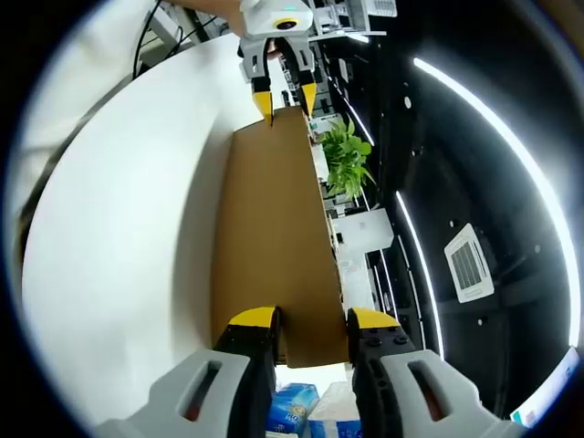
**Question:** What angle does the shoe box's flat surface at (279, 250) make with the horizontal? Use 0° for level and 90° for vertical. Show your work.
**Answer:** Normal (right, down, forward): (-0.33, -0.47, -0.82)
Up: (0.95, -0.23, -0.23)
Result: 89 deg

